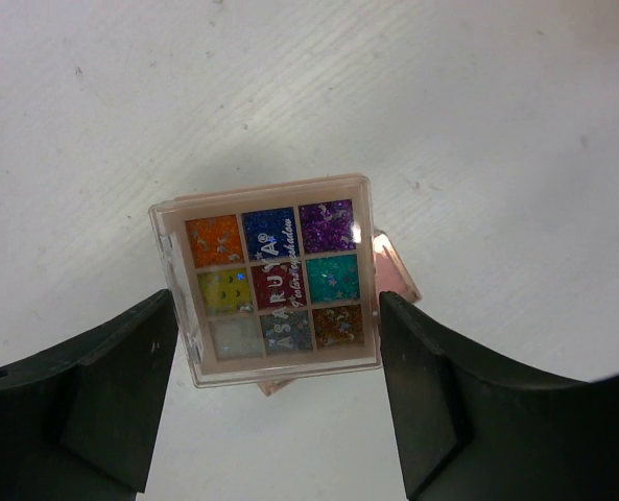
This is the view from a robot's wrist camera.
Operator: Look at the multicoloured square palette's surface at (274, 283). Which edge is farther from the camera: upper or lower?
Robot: Lower
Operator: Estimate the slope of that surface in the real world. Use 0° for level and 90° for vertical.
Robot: 8 deg
